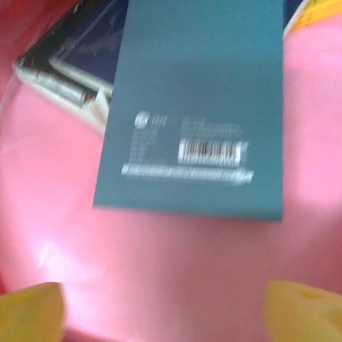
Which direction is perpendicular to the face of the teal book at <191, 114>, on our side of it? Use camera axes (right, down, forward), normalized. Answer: [-0.15, -0.34, -0.93]
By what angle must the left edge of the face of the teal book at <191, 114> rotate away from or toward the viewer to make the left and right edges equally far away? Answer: Turn it 6 deg toward the viewer.
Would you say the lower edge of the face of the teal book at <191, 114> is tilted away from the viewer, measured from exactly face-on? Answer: No.
